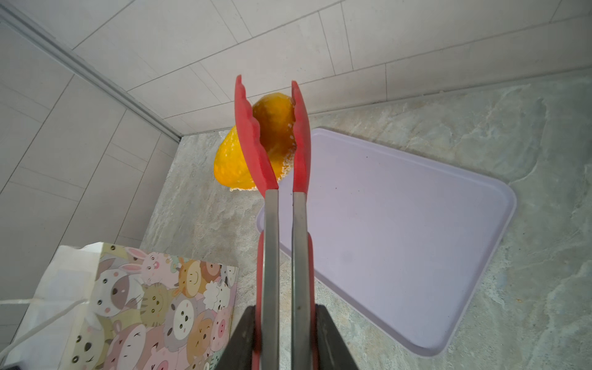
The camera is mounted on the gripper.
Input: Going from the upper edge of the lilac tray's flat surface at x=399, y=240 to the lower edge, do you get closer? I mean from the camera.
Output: Yes.
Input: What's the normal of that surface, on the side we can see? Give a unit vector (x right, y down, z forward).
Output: x=-0.39, y=-0.40, z=-0.83
